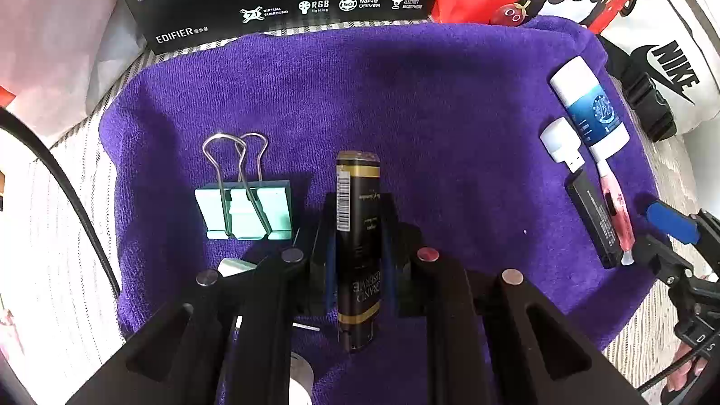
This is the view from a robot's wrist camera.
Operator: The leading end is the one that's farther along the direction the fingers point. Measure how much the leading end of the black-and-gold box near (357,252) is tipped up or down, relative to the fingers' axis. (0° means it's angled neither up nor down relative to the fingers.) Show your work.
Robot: Ends: upper (357,150); lower (357,352)
Axis, lower to upper (right, down, forward): (0.00, -0.99, -0.15)
Fingers: (-0.02, -0.50, 0.87)
Result: Up by 68°.
